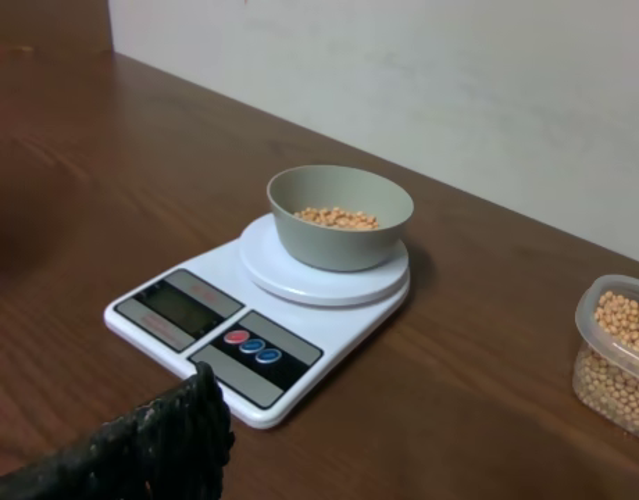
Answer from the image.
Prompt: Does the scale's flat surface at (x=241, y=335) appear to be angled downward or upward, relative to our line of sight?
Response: Up

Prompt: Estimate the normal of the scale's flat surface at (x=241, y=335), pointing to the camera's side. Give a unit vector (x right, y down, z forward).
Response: [0.01, -0.80, -0.60]

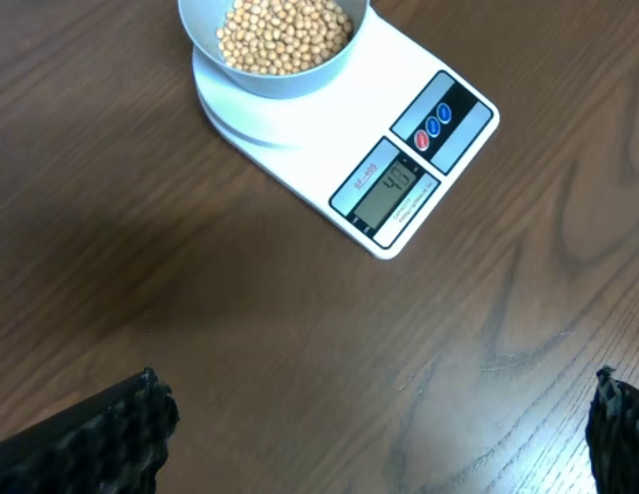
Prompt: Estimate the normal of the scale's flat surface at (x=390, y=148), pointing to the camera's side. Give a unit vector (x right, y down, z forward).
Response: [0.00, -0.16, -0.99]

